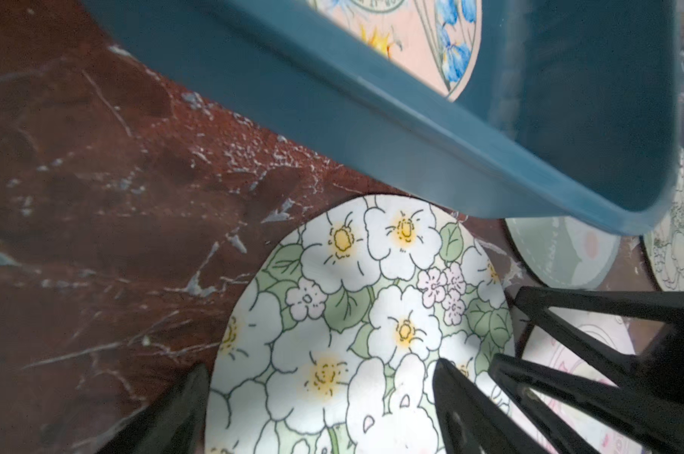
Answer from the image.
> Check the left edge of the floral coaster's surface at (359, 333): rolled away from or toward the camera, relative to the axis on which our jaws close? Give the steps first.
Normal (right, down, forward): [0.46, -0.06, -0.89]
Line between the fingertips: [1.00, 0.00, 0.09]
Result: Toward.
